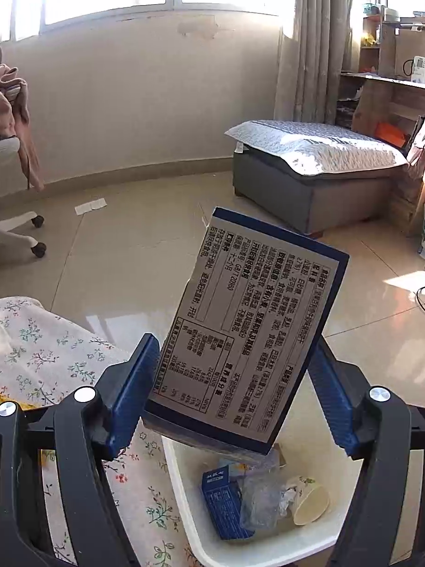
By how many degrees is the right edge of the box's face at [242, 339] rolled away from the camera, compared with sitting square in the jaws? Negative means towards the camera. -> -3
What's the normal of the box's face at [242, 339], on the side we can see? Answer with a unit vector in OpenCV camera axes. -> (-0.13, -0.07, -0.99)
